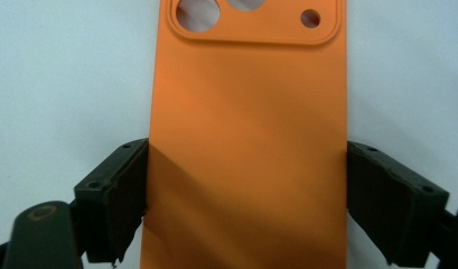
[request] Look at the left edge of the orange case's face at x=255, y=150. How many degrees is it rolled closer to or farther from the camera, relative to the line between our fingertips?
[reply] farther from the camera by 2°
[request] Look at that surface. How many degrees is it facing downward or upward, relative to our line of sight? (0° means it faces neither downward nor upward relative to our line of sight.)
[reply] 0°
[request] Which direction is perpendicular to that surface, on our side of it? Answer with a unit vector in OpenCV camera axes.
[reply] (0.01, -0.07, -1.00)
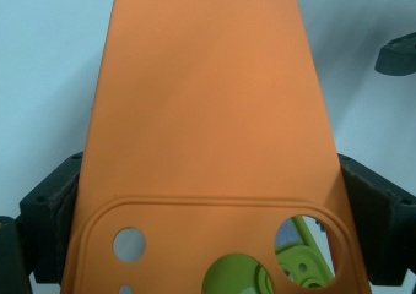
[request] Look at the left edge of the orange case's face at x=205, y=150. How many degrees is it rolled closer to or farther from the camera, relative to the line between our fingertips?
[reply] closer to the camera by 2°
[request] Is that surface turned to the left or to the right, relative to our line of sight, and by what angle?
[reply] to the right by 7°
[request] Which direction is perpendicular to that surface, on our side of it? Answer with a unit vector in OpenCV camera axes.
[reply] (0.12, -0.38, -0.92)
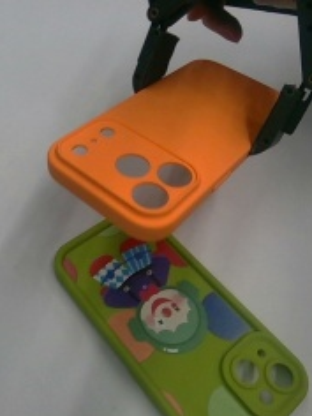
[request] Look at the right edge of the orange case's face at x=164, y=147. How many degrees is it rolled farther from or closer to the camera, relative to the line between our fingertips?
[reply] farther from the camera by 6°
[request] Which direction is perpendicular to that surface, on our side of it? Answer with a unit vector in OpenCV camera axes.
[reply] (0.19, -0.63, -0.75)
